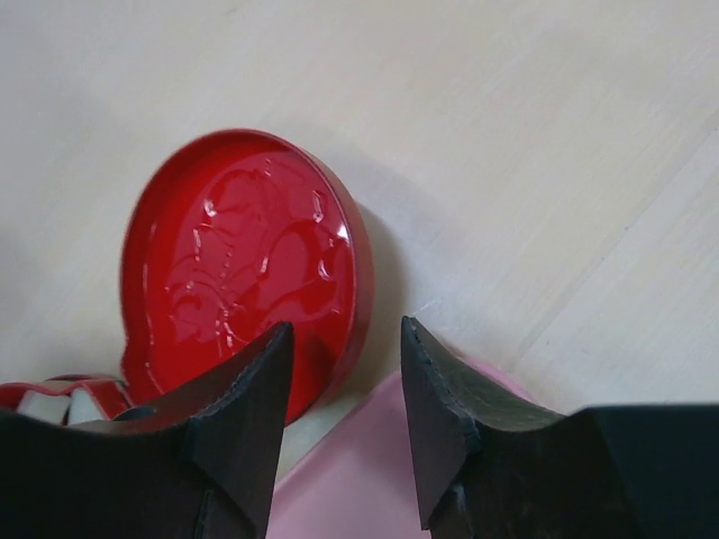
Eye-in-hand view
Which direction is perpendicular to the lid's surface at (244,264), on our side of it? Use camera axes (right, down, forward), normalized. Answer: x=-0.36, y=-0.04, z=-0.93
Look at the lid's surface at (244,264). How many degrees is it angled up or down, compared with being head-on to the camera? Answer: Up by 4 degrees.
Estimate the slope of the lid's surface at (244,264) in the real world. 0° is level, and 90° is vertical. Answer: 10 degrees.
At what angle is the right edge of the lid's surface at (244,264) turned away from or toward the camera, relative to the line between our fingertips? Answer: Toward the camera by 21 degrees.
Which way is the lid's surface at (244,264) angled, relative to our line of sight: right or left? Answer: Left.
